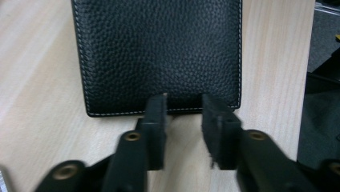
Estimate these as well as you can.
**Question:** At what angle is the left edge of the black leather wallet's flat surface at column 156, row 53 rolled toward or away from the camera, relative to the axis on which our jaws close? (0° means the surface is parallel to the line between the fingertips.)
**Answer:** 7° toward the camera

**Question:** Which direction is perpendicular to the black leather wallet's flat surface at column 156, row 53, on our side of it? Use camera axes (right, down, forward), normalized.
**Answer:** [0.12, 0.07, -0.99]

